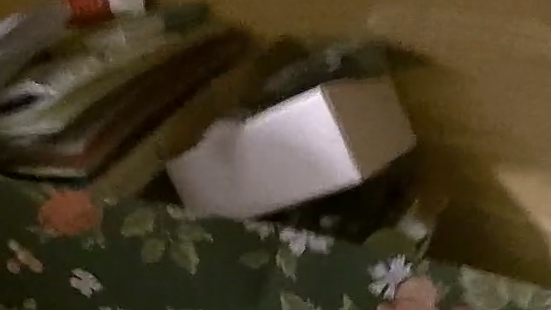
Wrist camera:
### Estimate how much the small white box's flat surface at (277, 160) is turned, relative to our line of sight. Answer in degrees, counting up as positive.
-14

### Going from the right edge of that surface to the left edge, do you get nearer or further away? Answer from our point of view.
further away

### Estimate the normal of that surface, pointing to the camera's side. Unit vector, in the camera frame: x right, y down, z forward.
(-0.31, 0.23, -0.92)

